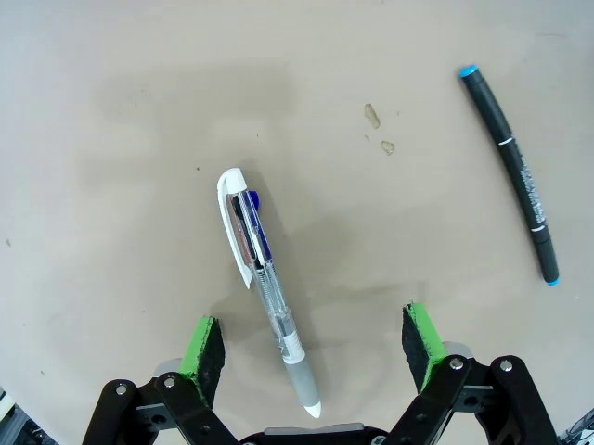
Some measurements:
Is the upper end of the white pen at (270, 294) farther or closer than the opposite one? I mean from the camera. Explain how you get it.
Ends: upper (224, 171); lower (320, 416)
Axis, lower to upper (right, down, forward): (-0.29, -0.91, -0.30)
Result: closer

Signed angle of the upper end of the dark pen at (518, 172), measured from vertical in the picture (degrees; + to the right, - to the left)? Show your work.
Ends: upper (466, 67); lower (553, 285)
Result: -22

